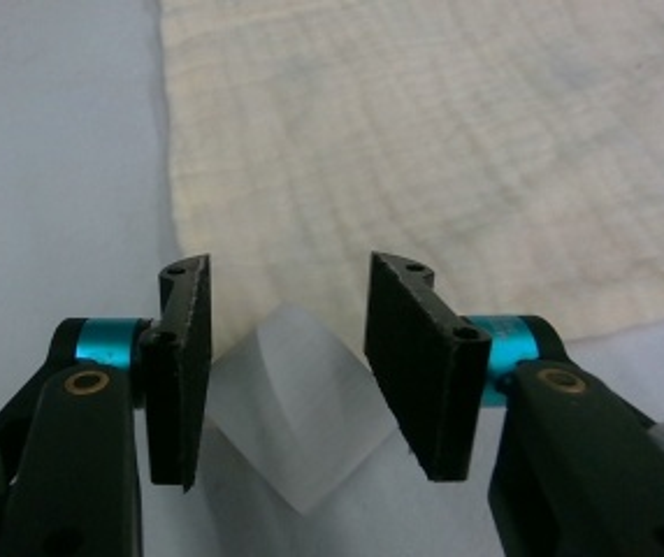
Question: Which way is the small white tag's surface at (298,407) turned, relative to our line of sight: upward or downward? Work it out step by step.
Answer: Normal (right, down, forward): [0.07, -0.43, -0.90]
Result: up

